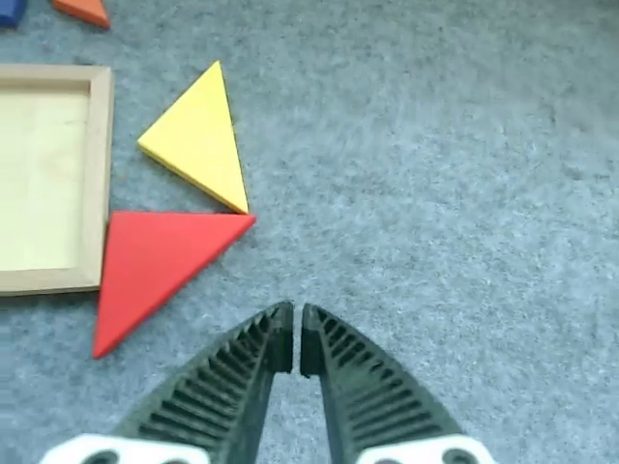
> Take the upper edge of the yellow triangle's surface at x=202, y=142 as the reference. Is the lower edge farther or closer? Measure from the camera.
closer
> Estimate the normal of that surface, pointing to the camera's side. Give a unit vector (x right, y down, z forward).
[0.14, -0.35, -0.93]
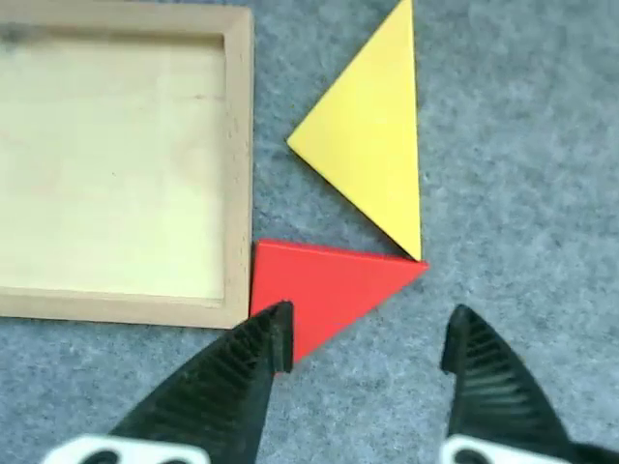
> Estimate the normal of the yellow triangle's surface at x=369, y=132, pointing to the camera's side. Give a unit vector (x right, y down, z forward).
[-0.06, 0.19, -0.98]
